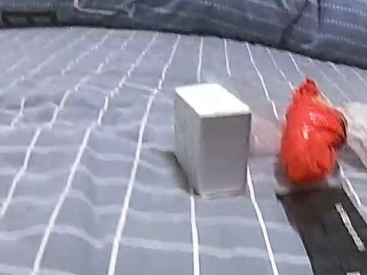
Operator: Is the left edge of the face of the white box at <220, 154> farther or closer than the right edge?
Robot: closer
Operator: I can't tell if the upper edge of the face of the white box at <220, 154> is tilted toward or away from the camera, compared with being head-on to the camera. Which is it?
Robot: toward
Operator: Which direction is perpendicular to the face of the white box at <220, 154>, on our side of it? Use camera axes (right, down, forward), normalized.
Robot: [0.25, 0.38, -0.89]
